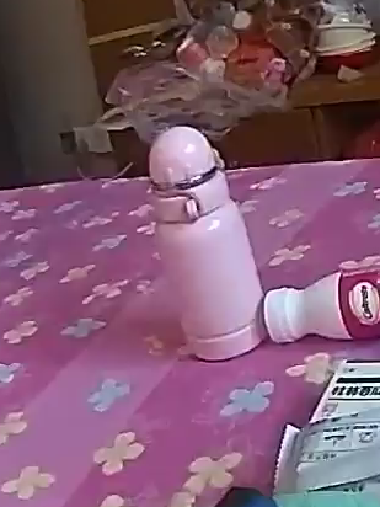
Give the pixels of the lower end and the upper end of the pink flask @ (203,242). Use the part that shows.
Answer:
(232,357) and (179,126)
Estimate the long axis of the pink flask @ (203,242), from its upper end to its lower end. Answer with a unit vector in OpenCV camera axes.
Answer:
(0.24, 0.94, 0.26)
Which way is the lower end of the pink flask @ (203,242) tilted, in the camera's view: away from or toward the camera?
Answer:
Away.
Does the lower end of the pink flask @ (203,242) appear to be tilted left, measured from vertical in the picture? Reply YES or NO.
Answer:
NO
